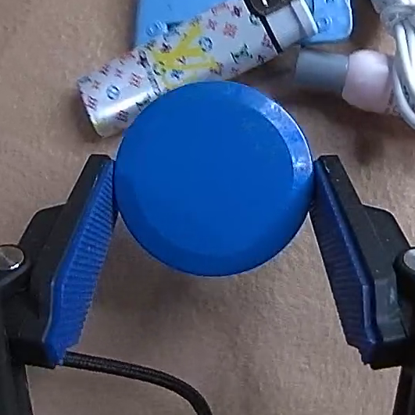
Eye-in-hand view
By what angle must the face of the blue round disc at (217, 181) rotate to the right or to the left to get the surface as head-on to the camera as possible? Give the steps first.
Normal (right, down, forward): x=-0.04, y=0.01, z=-1.00
Result: Turn it 1° right
